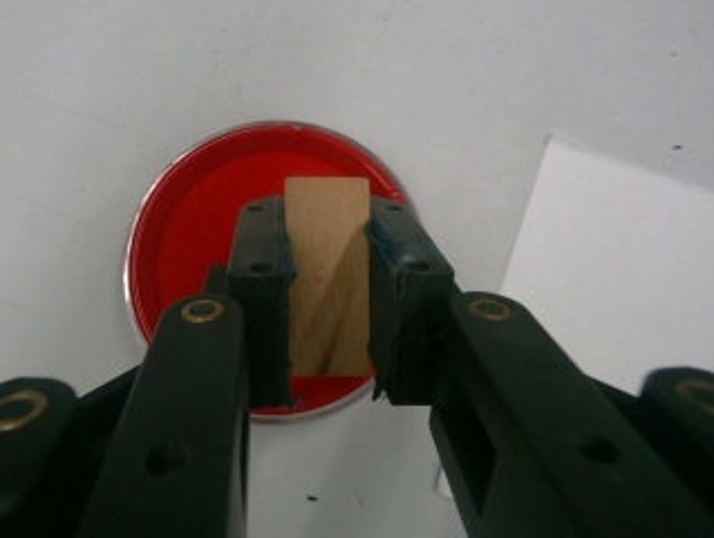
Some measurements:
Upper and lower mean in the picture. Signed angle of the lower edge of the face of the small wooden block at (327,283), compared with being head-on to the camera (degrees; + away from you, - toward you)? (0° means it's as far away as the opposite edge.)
10

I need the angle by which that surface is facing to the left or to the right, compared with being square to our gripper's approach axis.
right by 1 degree

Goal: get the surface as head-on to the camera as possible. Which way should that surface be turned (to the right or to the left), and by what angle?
turn it left by 4 degrees

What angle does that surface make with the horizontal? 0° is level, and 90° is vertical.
16 degrees

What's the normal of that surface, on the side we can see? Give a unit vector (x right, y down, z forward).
[0.14, 0.14, -0.98]

